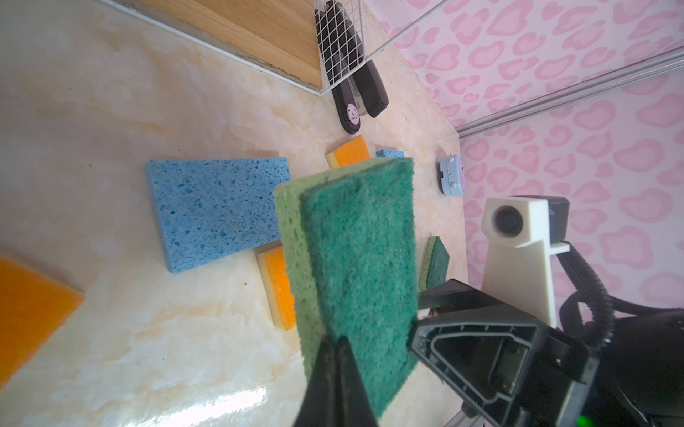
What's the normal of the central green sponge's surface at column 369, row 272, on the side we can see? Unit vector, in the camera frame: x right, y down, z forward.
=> x=0.75, y=0.08, z=-0.65
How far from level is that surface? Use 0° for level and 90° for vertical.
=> 12 degrees
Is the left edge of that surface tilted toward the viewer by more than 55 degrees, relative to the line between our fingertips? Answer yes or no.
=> no
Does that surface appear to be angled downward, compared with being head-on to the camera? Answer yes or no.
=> yes
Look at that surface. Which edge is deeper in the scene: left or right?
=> right
